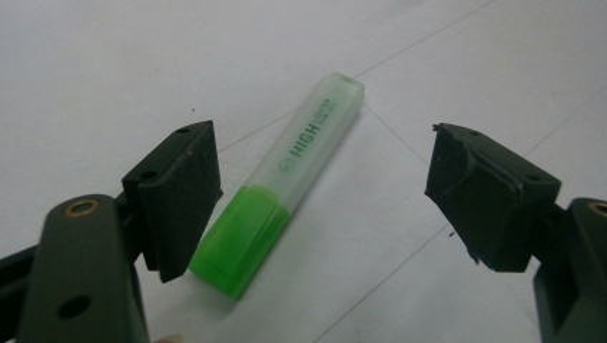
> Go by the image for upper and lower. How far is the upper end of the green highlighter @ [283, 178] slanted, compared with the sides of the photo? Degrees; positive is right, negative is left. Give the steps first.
Ends: upper [351, 76]; lower [213, 285]
Result: 33
